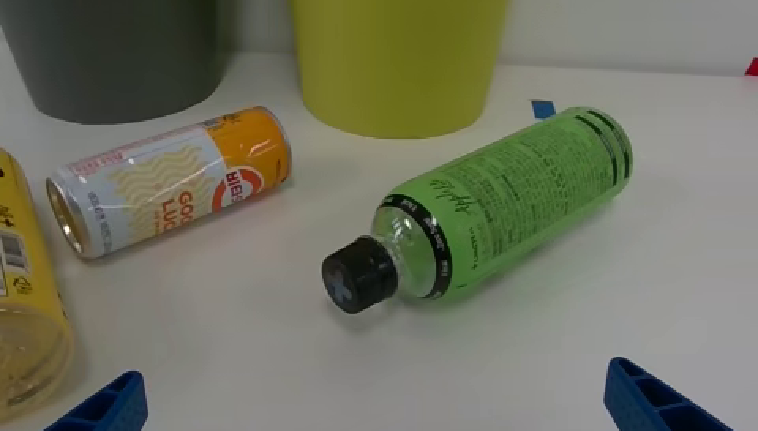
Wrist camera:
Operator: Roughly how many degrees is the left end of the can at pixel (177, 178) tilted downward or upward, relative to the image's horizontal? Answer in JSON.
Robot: {"direction": "down", "degrees": 22}
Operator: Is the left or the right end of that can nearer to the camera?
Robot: The left end
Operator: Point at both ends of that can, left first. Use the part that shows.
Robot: (60, 225) and (285, 136)
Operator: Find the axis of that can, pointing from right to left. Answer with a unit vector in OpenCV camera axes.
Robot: x=-0.73, y=0.39, z=-0.56
